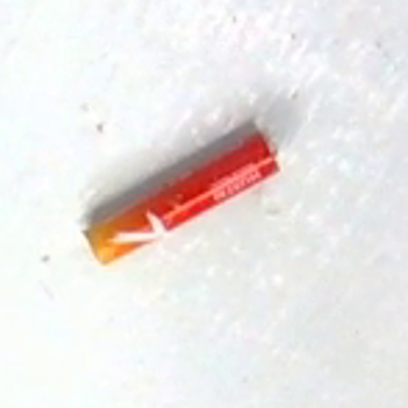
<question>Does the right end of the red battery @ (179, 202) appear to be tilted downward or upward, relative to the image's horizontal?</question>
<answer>Upward.</answer>
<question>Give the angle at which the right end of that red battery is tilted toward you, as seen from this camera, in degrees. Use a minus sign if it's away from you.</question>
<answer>3</answer>
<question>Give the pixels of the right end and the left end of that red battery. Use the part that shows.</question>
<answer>(273, 151) and (92, 250)</answer>
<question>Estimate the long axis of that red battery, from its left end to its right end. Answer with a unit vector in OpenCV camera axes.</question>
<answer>(0.89, -0.46, -0.03)</answer>
